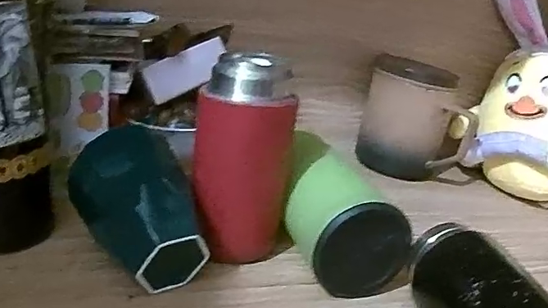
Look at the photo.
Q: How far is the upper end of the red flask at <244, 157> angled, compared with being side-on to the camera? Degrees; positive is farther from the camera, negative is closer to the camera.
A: -19
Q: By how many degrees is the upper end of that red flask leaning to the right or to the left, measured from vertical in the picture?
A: To the right by 4 degrees.
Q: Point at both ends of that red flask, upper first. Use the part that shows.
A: <253, 52> and <238, 263>
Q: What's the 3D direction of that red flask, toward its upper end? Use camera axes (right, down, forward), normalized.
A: (0.08, -0.95, -0.30)
